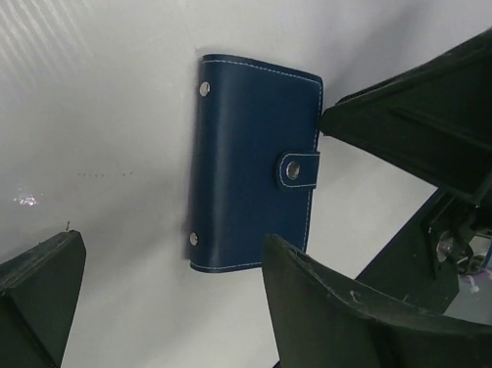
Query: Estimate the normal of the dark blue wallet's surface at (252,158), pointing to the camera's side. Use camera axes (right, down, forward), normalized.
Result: [0.63, 0.13, -0.77]
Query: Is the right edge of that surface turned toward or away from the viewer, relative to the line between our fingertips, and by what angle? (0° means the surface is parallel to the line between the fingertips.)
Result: away by 31°
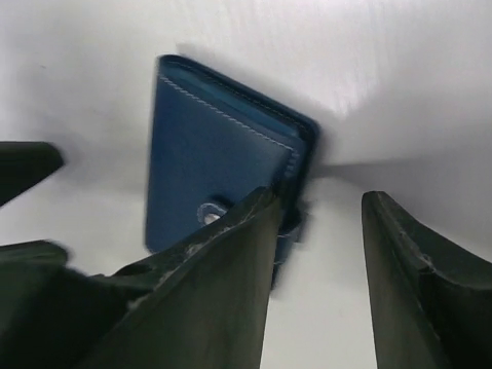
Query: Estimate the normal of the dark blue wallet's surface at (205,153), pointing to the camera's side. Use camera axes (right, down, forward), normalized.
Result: [-0.56, 0.42, -0.71]
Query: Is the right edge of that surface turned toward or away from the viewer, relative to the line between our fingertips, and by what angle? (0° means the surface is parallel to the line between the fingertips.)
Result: toward by 24°
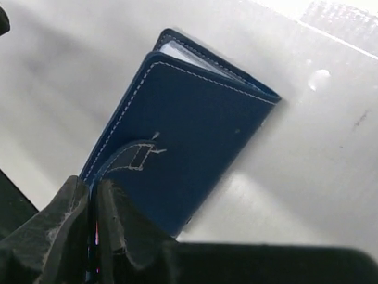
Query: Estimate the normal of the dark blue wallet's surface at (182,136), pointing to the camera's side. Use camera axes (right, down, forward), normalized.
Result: [0.53, 0.56, -0.64]
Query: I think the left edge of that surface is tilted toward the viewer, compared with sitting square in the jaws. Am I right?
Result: yep
